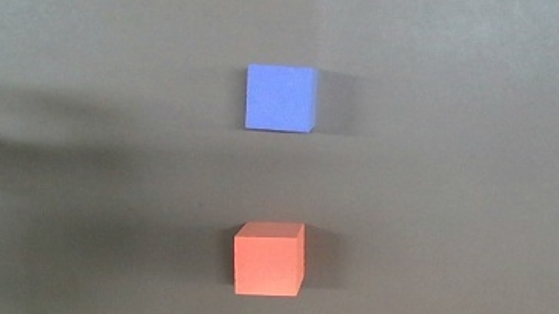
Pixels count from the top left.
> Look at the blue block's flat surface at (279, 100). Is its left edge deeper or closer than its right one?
Deeper.
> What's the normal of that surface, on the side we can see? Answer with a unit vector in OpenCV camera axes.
(-0.17, 0.17, -0.97)
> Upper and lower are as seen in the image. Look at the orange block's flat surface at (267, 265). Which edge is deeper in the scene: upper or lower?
The lower edge.
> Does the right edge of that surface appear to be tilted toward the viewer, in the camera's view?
Yes.
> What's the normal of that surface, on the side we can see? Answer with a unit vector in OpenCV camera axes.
(-0.18, 0.15, -0.97)
